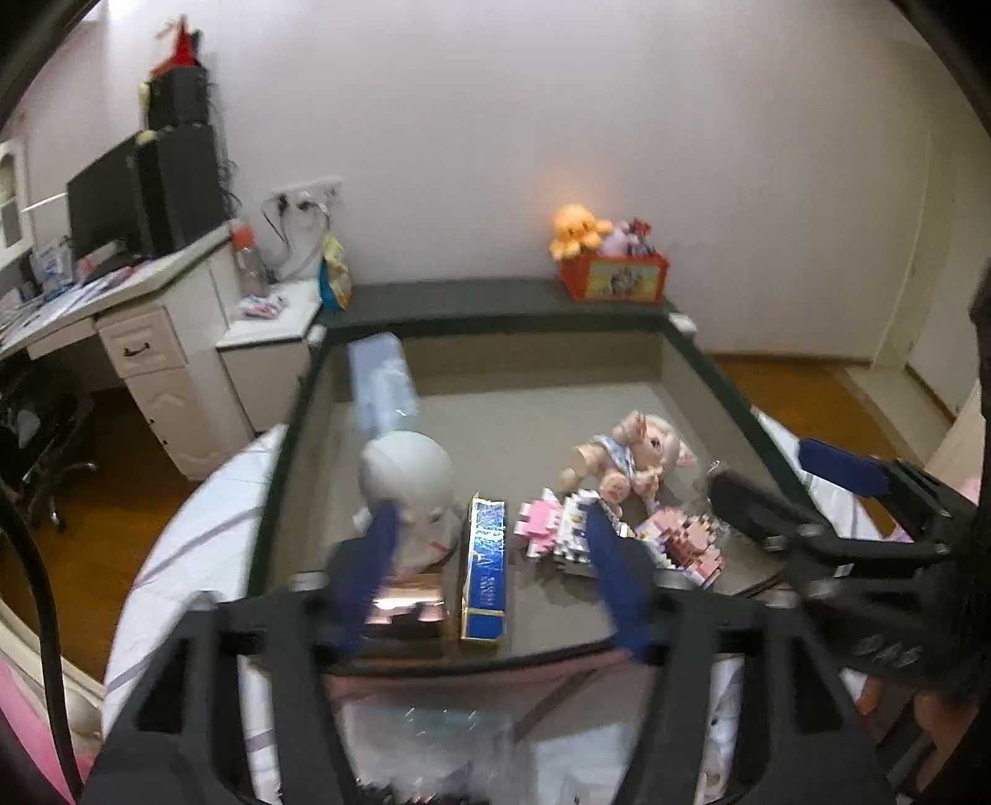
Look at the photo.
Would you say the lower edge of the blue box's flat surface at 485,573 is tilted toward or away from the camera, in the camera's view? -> Toward
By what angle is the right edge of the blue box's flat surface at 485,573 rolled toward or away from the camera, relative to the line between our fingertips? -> 6° away
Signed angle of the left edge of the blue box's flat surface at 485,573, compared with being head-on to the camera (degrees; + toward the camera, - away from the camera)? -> 7
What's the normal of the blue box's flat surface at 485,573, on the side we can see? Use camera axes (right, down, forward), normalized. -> (0.13, -0.74, -0.66)
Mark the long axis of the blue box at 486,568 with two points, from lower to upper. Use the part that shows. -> 482,641 and 489,495
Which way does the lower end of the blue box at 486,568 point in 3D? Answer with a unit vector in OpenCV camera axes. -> (-0.02, 0.66, -0.75)
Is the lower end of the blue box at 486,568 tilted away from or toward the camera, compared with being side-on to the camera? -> Toward
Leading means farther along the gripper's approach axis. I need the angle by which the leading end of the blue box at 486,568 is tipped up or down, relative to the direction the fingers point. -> 27° up
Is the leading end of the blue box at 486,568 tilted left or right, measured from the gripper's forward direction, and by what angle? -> 3° right
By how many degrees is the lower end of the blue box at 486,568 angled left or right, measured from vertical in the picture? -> 3° left
